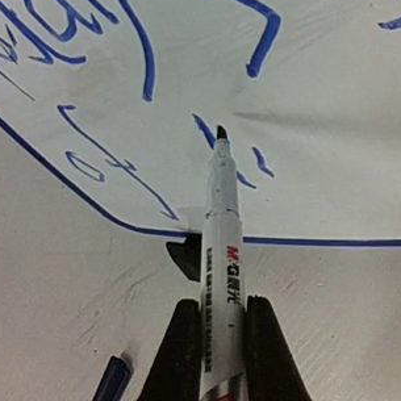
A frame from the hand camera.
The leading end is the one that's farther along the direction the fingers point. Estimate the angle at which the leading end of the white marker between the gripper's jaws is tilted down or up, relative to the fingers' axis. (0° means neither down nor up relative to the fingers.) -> 9° up
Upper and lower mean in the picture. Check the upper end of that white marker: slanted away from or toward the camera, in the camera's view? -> away from the camera
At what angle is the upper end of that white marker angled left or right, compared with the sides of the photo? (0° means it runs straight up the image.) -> 0°
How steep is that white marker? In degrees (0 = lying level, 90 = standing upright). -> 21°
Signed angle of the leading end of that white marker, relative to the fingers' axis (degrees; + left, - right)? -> 0
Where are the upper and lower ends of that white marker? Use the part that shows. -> (222, 126) and (223, 400)
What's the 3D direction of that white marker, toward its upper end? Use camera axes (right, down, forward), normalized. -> x=0.04, y=-0.77, z=0.64
